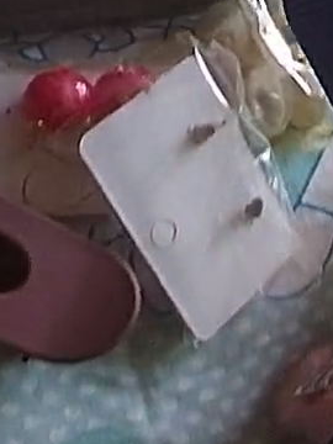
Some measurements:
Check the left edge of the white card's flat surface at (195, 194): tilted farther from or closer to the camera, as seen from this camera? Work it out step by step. Normal (right, down, forward): x=0.51, y=0.08, z=-0.85
Result: Closer.
